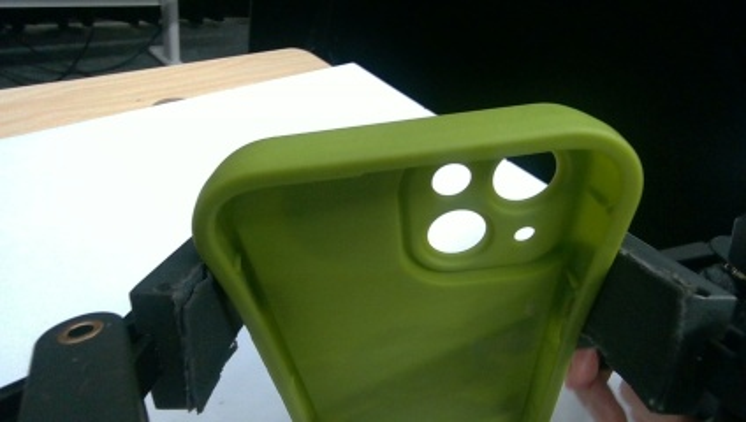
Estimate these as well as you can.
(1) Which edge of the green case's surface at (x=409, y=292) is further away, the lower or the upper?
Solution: Lower
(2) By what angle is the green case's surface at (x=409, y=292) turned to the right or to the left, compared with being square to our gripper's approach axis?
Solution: Right by 4°
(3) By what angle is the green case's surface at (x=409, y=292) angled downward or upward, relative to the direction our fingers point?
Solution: Down by 13°
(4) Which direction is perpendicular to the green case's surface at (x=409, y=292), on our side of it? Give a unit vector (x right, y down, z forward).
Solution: [0.06, 0.52, -0.85]
